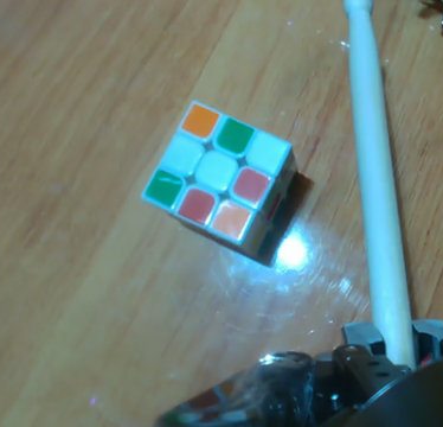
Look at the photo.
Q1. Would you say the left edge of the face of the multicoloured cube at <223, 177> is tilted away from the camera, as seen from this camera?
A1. yes

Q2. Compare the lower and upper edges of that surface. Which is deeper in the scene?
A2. the upper edge

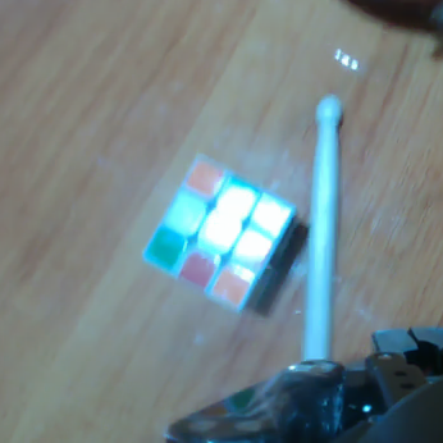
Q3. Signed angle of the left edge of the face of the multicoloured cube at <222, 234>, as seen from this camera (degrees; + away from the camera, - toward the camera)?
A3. 9

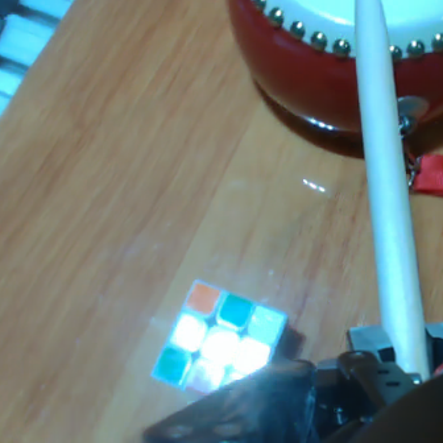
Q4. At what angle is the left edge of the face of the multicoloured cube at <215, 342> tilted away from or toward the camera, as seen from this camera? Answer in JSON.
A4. {"direction": "away", "degrees": 7}

